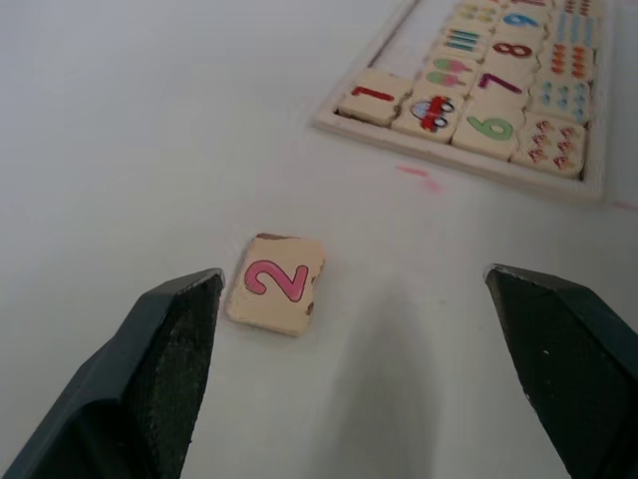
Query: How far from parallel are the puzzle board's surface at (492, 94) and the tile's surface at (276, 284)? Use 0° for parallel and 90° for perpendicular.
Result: 2 deg
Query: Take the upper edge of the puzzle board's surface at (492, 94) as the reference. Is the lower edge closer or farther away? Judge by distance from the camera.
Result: Closer
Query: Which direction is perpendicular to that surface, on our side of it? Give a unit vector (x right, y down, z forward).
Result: x=-0.02, y=-0.58, z=-0.81
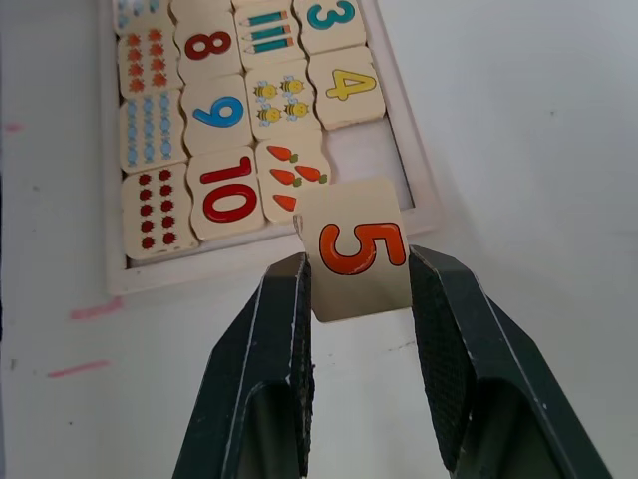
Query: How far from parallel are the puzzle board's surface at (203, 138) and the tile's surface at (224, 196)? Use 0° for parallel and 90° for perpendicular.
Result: 0 deg
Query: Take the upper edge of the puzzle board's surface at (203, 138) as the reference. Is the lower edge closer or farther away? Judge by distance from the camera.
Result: Closer
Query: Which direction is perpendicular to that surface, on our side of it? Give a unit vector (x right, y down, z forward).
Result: x=-0.07, y=-0.25, z=-0.97
